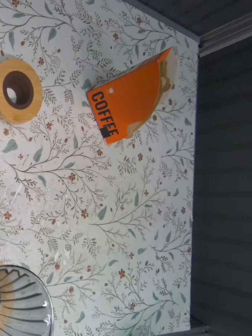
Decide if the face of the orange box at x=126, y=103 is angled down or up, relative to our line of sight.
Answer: down
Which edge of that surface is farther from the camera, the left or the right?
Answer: left
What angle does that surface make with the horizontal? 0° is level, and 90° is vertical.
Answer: 87°
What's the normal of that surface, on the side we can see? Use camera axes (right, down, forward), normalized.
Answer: [-0.39, 0.48, -0.79]
